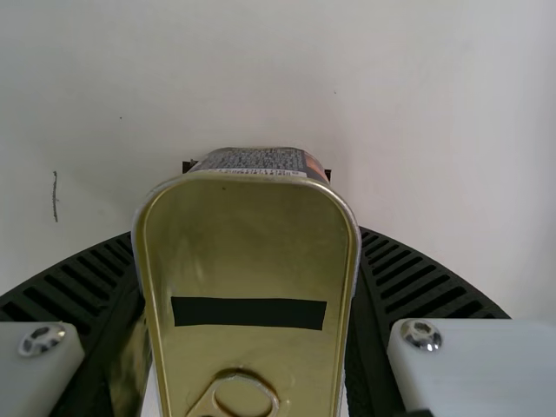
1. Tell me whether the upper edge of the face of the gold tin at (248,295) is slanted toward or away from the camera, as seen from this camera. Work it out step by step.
Normal (right, down, forward): (0.01, 0.29, -0.96)
Result: toward
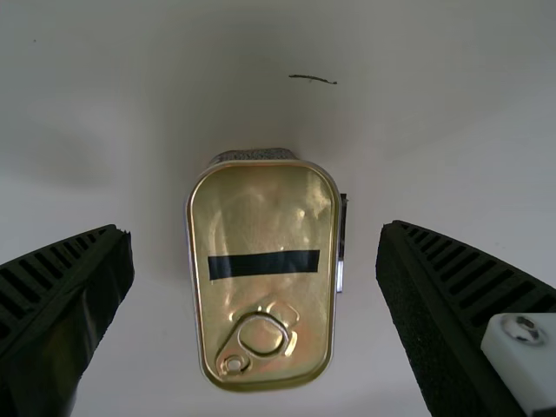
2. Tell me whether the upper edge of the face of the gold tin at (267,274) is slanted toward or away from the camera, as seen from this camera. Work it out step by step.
Normal (right, down, forward): (0.14, 0.28, -0.95)
Result: toward
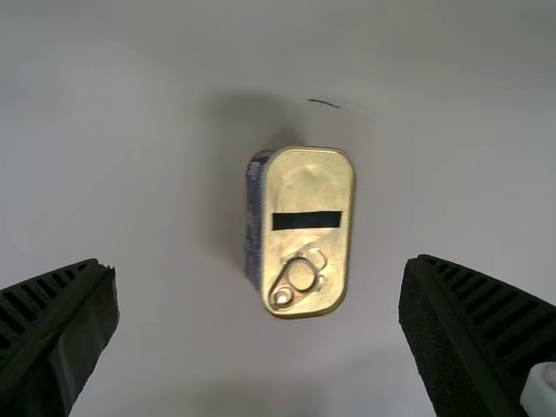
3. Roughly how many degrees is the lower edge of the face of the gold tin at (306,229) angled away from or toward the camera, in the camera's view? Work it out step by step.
Normal (right, down, forward): (0.32, 0.15, -0.93)
Result: away by 12°
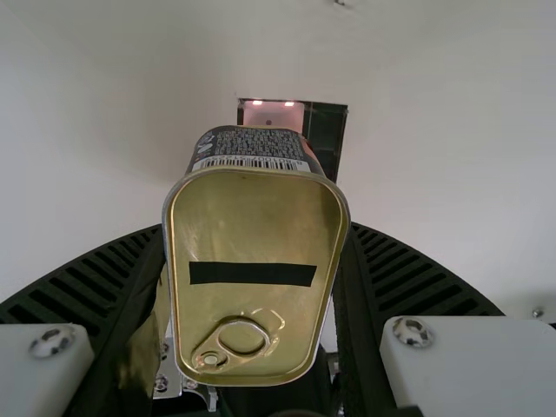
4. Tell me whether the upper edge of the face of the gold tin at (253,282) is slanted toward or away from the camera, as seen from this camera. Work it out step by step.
Normal (right, down, forward): (0.13, 0.38, -0.91)
Result: toward
